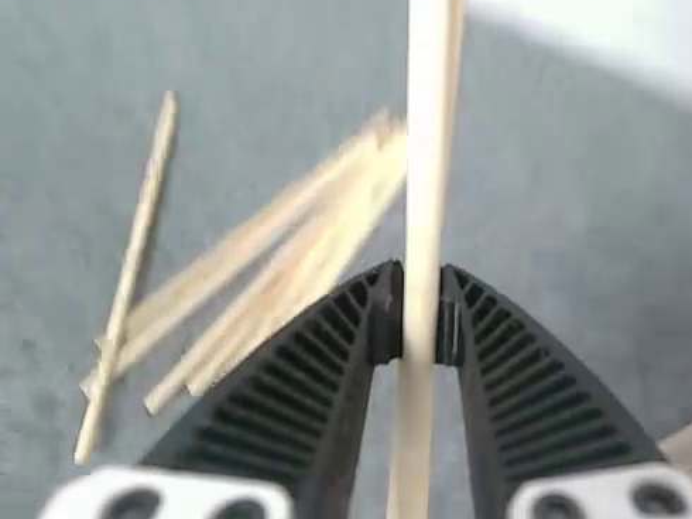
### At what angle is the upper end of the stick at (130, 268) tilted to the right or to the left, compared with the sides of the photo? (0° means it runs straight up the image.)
right by 14°

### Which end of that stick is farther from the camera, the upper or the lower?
upper

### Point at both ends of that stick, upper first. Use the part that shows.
(174, 93) and (82, 463)

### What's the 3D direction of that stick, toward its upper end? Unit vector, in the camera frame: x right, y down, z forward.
x=0.10, y=-0.96, z=0.28

